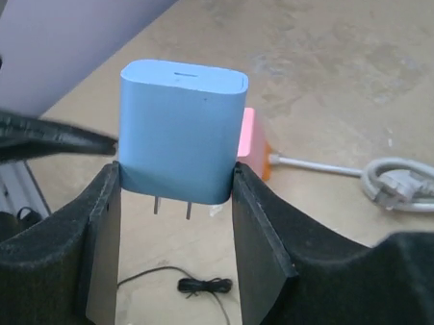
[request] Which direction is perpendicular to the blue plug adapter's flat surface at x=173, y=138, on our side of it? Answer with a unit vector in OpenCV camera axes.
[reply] (-0.05, 0.45, -0.89)
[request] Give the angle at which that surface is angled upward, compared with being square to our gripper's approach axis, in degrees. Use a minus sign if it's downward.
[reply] 28
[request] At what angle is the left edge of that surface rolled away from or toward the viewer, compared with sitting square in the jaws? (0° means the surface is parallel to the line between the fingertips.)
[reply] 7° away from the viewer
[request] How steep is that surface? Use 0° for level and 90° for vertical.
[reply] 53°
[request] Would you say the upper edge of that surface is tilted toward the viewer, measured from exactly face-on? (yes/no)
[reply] Yes
